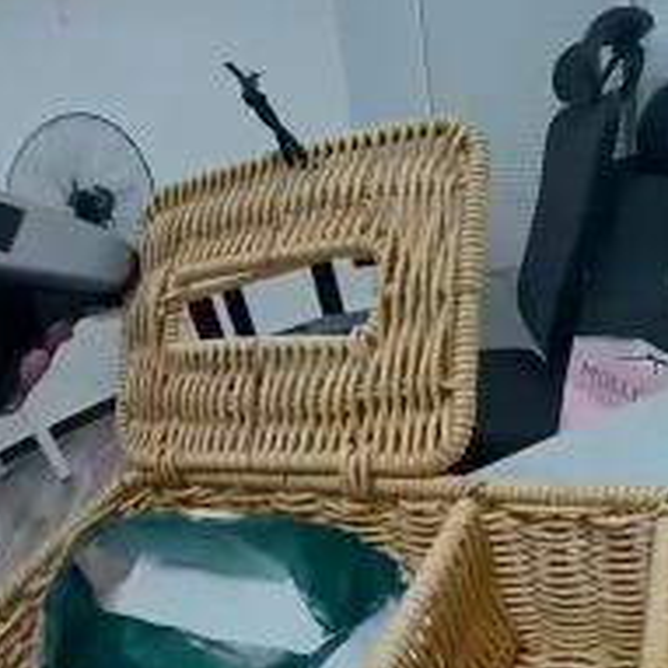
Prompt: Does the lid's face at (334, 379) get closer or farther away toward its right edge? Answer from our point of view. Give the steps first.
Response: Normal (right, down, forward): [-0.56, -0.15, -0.82]
Result: closer

